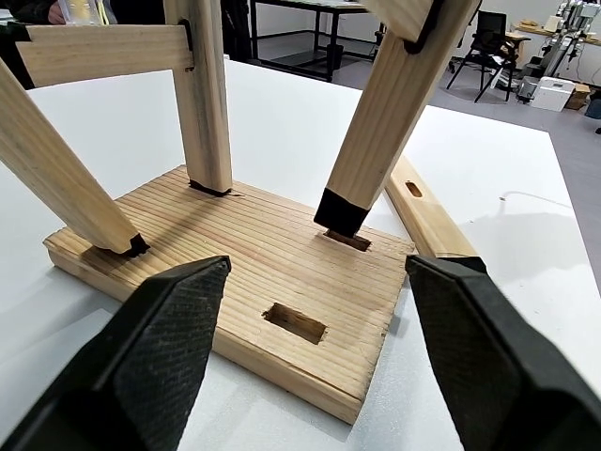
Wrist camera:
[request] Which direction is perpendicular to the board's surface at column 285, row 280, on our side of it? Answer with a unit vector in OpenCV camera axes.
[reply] [0.09, -0.76, -0.64]
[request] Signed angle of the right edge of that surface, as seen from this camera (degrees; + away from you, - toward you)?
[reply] 3
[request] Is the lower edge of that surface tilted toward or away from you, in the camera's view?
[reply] toward
